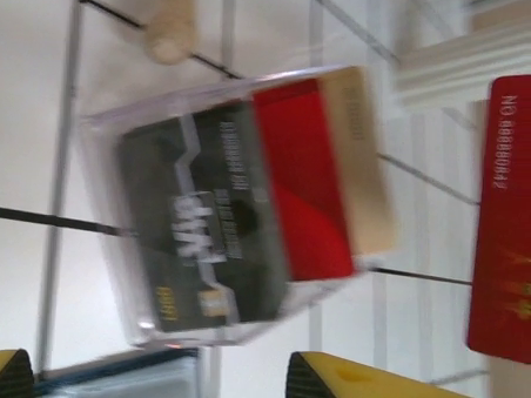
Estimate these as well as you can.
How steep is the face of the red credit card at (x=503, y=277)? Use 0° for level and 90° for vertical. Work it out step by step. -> Normal (right, down, forward): x=-0.51, y=0.00, z=-0.86
Up: x=0.82, y=-0.09, z=-0.57
Result: 86°.
